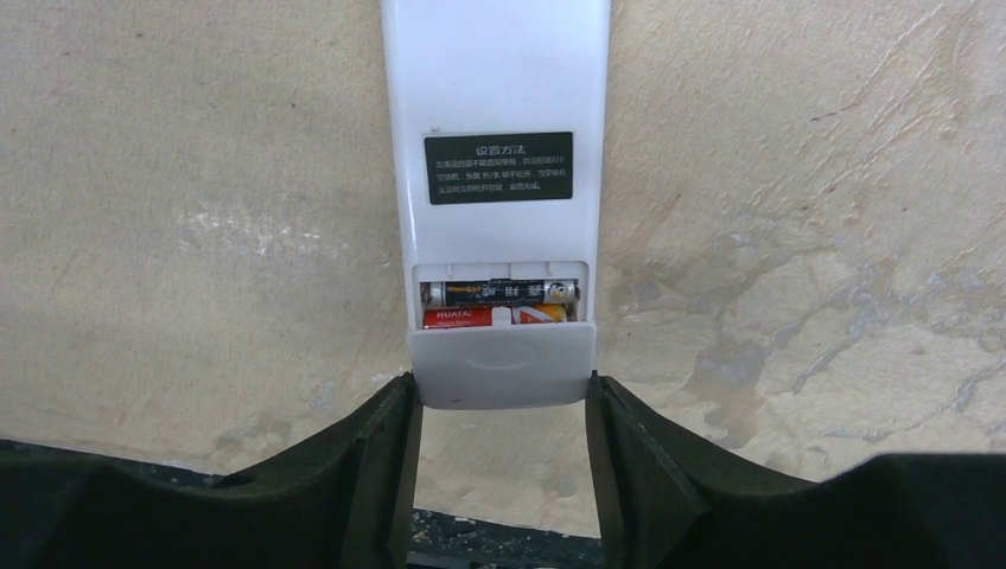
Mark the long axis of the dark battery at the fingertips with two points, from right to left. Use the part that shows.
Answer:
(578, 292) and (421, 294)
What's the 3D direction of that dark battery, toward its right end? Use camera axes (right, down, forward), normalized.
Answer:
(1.00, -0.01, 0.01)
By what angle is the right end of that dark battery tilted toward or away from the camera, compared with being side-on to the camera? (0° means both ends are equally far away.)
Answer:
0°.
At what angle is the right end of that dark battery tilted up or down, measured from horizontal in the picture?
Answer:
1° up.
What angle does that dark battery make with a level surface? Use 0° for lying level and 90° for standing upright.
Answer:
1°.
